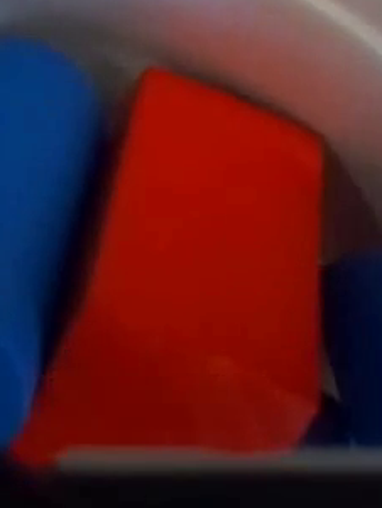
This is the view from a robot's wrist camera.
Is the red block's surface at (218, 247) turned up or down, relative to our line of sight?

up

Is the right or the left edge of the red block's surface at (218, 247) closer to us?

left

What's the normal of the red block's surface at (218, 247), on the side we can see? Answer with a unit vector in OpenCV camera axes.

[0.41, -0.54, -0.73]

